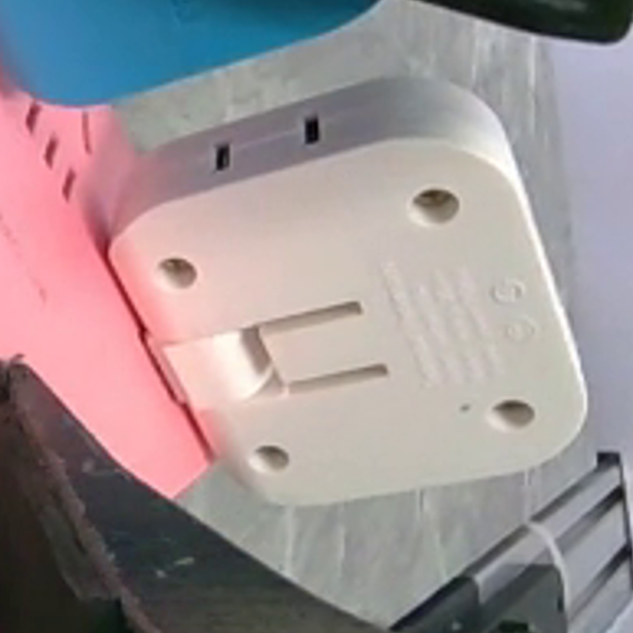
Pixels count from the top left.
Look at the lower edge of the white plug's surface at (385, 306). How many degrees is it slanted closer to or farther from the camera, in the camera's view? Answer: Farther from the camera by 41°.
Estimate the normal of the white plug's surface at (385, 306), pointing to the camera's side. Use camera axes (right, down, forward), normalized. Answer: [-0.05, 0.66, -0.75]
